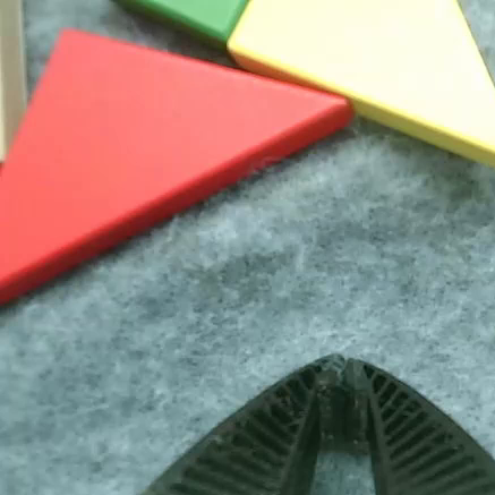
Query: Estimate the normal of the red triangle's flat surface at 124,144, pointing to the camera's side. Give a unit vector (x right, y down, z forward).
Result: (-0.27, -0.08, -0.96)
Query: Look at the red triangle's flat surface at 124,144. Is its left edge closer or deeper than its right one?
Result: Deeper.
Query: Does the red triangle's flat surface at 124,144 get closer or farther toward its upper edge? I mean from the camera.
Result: Farther.
